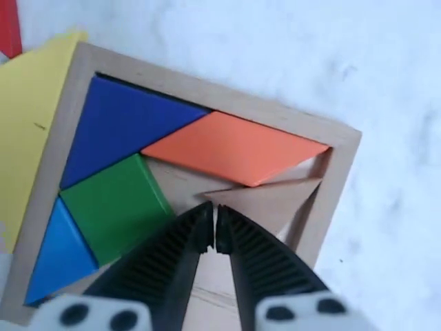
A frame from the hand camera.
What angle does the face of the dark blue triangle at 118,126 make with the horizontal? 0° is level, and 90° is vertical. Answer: 4°
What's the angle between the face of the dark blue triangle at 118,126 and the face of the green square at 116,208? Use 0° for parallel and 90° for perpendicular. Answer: 1°
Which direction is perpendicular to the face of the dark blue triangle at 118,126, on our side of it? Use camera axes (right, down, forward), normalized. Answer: x=-0.02, y=0.06, z=-1.00
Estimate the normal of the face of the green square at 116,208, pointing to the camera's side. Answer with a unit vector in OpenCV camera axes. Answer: x=-0.04, y=0.06, z=-1.00
